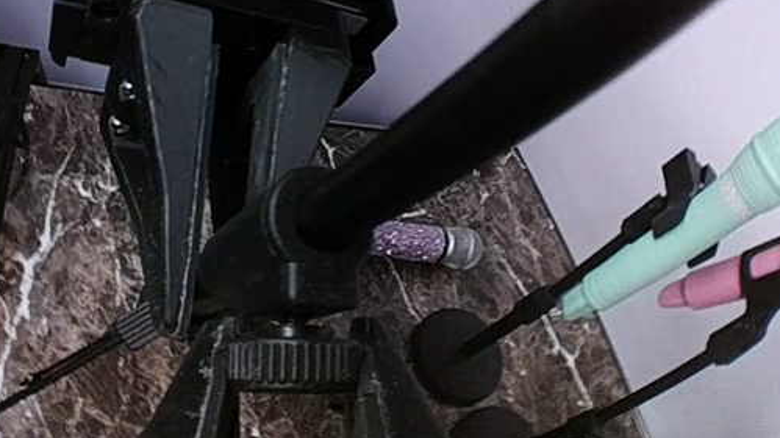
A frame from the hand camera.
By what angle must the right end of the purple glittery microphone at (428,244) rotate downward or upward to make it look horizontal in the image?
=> Turn it up by 9°
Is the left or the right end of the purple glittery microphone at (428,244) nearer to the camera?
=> Left
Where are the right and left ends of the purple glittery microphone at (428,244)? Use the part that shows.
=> (483,252) and (373,235)
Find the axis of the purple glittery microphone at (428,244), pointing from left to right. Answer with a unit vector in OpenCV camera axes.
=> (0.91, 0.17, 0.38)
